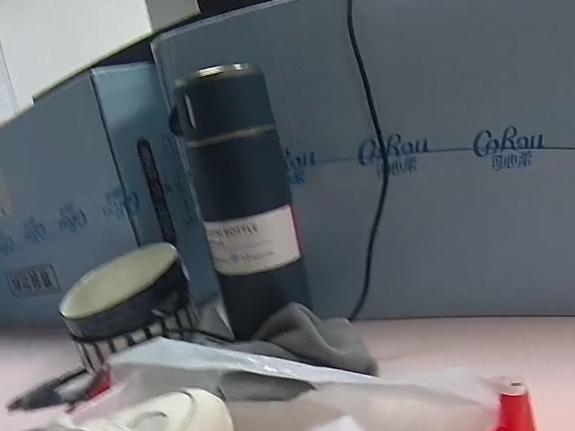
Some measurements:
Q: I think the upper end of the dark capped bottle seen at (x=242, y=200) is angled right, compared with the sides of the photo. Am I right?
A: nope
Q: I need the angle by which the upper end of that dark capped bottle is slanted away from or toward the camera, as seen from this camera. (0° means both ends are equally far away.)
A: 8 degrees toward
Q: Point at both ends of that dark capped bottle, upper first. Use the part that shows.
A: (x=212, y=66) and (x=272, y=335)
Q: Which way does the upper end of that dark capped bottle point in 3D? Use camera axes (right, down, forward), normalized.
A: [-0.18, -0.97, -0.17]
